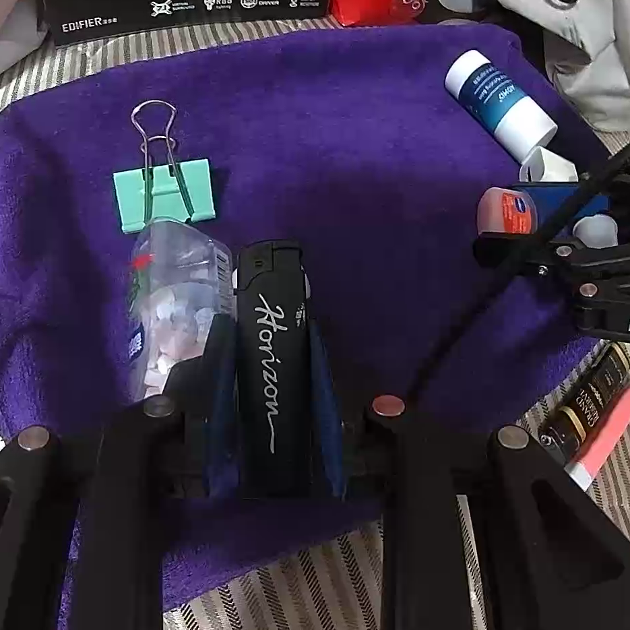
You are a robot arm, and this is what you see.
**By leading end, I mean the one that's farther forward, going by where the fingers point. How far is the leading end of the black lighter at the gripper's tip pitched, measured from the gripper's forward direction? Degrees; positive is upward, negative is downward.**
48

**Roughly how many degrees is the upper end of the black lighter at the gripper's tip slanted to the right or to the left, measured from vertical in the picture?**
left by 3°

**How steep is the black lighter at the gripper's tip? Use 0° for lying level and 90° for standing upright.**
5°

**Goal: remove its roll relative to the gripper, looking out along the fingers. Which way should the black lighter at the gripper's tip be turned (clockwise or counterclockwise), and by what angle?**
turn it CW by 4°

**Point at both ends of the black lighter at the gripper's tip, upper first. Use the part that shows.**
[267, 242] and [280, 496]

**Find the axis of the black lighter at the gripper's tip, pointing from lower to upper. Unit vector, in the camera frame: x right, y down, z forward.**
(-0.08, -0.97, 0.23)

